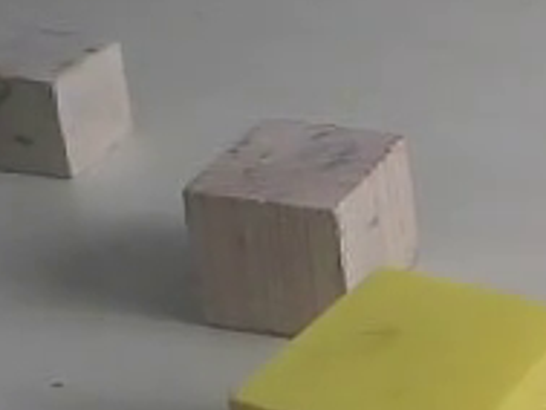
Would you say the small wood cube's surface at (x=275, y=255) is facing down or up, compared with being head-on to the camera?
Down.
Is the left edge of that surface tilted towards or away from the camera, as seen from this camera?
Away.
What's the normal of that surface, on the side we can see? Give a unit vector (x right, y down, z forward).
(-0.47, 0.50, -0.73)
